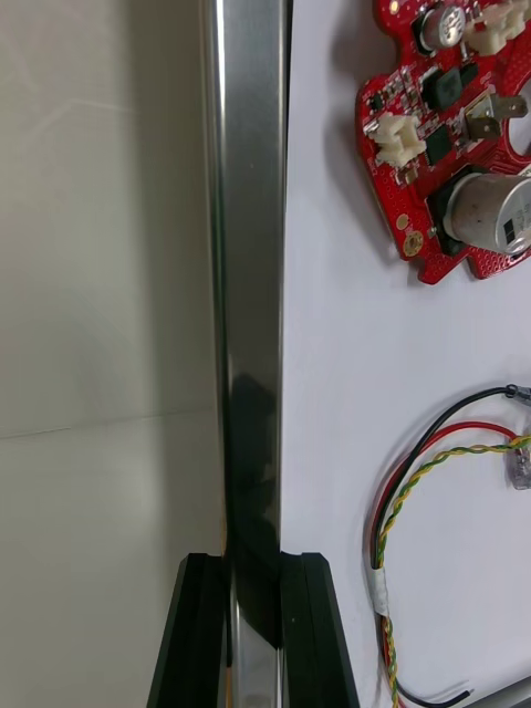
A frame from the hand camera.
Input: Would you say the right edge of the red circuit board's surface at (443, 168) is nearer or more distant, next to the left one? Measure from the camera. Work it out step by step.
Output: Normal (right, down, forward): [0.36, 0.32, -0.88]
Result: more distant
